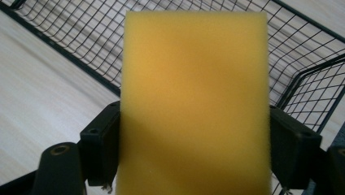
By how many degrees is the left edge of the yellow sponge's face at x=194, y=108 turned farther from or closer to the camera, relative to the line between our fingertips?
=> Farther from the camera by 1 deg
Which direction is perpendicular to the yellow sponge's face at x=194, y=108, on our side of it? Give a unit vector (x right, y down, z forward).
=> [-0.02, -0.04, -1.00]
